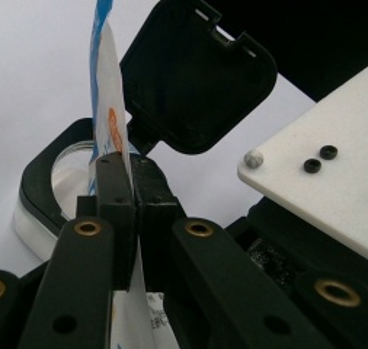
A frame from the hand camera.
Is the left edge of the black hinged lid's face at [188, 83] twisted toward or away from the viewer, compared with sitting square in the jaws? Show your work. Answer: Normal (right, down, forward): (-0.27, 0.48, -0.83)
Line between the fingertips: (0.96, 0.00, 0.28)
Result: away from the viewer
